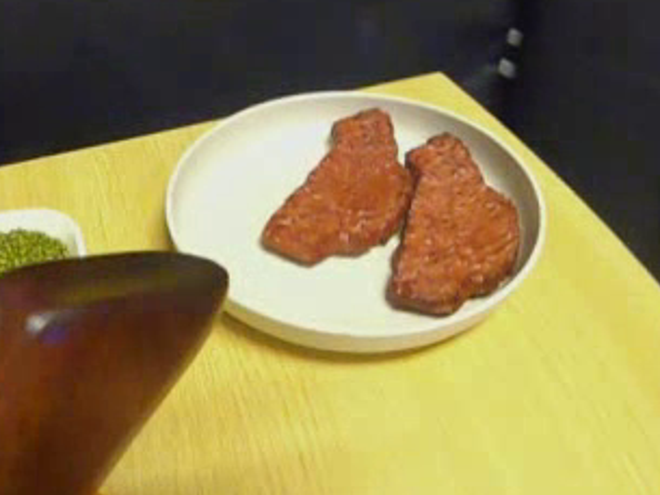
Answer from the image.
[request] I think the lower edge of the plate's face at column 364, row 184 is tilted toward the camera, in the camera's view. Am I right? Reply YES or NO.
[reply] YES
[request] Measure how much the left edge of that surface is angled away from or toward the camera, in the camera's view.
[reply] 1 degree away from the camera
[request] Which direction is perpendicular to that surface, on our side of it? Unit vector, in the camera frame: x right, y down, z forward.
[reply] (-0.03, -0.67, -0.74)
